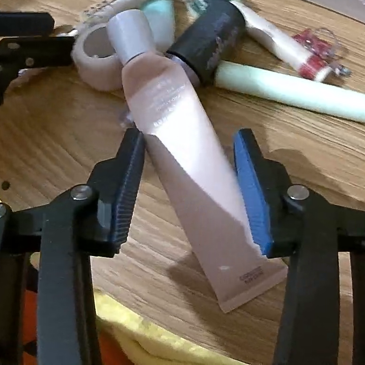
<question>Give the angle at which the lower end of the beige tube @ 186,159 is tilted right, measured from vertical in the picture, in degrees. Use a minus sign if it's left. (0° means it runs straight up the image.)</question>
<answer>24</answer>
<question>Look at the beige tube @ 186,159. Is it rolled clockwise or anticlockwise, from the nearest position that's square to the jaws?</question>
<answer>Anticlockwise.</answer>
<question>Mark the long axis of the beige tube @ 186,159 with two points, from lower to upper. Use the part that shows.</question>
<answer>254,300 and 124,11</answer>
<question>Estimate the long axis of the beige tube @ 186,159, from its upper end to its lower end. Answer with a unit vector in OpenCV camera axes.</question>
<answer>x=0.40, y=0.92, z=-0.04</answer>
